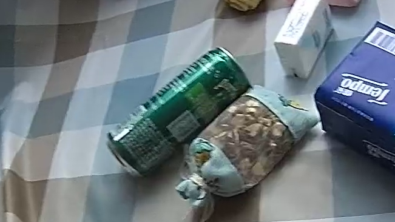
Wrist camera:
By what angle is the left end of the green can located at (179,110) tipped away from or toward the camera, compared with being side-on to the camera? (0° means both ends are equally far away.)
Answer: 2 degrees toward
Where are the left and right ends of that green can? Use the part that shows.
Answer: (123,162) and (236,60)
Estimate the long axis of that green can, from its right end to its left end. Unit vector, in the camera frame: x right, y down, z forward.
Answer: x=-0.74, y=0.67, z=-0.06
